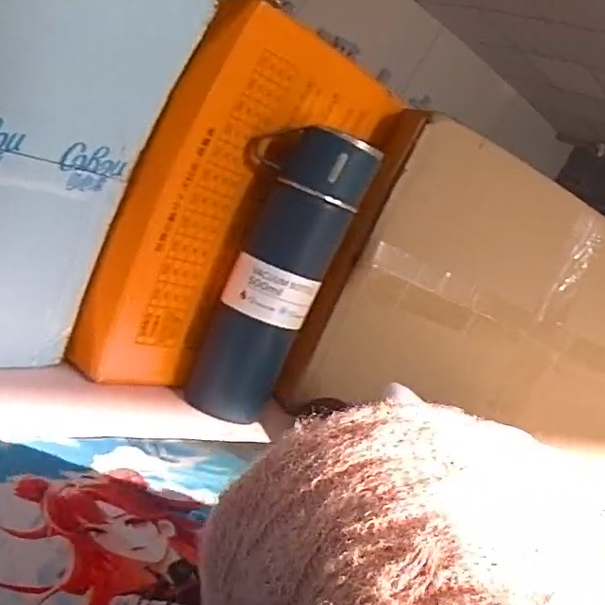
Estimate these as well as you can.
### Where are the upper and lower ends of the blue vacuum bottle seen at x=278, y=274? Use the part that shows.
x=350, y=135 and x=217, y=417

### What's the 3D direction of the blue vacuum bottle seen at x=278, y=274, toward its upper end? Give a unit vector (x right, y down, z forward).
(0.40, -0.91, -0.13)

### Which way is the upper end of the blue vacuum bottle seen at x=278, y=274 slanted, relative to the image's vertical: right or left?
right

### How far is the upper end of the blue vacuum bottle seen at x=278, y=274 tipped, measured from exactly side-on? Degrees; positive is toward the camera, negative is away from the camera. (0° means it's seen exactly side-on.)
6

